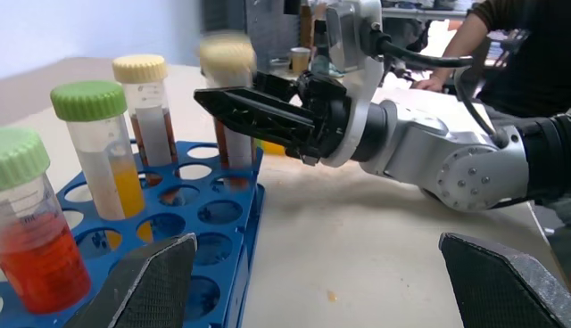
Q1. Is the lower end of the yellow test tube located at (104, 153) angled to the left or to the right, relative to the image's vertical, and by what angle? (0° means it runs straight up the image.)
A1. Right by 16 degrees

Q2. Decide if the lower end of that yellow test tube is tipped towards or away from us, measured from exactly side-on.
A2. Away

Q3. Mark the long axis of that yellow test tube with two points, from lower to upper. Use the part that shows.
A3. (123, 218) and (84, 81)

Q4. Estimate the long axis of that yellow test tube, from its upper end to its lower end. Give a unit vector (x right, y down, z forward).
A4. (-0.06, 0.87, 0.50)

